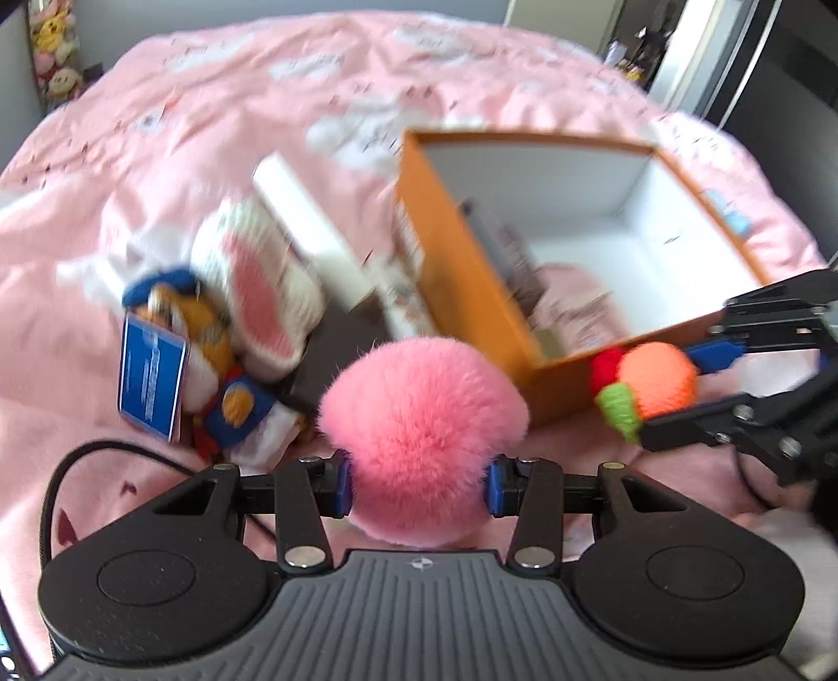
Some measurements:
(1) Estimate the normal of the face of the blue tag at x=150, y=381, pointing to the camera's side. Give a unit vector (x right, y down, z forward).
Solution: (0.08, 0.03, -1.00)
